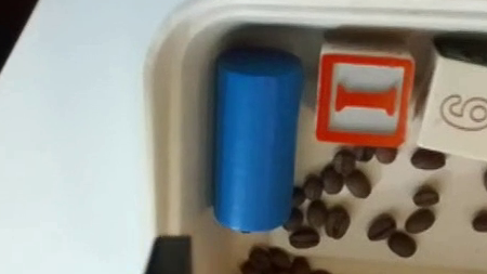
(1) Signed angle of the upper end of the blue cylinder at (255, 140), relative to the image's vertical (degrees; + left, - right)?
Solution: -5
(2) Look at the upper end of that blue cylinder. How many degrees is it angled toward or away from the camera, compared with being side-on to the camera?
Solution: 23 degrees toward
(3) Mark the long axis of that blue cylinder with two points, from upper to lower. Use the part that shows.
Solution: (263, 48) and (248, 231)
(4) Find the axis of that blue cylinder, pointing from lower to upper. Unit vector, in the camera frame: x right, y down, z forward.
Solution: [0.07, -0.92, -0.38]
